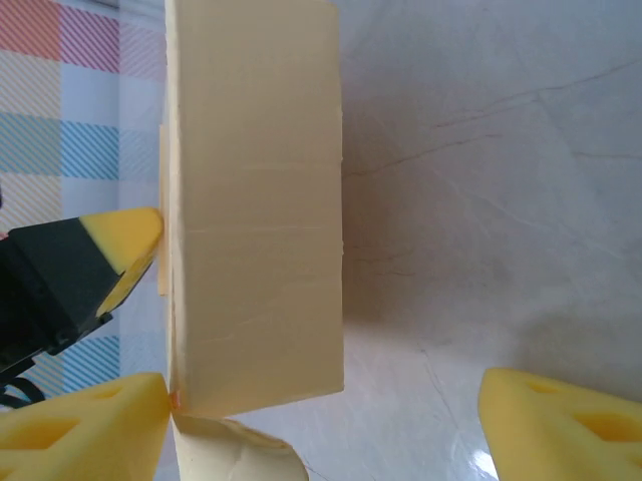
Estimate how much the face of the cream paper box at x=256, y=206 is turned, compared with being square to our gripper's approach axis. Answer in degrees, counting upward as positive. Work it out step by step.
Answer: Normal (right, down, forward): [0.28, 0.02, -0.96]
Fingers: [-0.01, -0.44, 0.90]
Result: 24
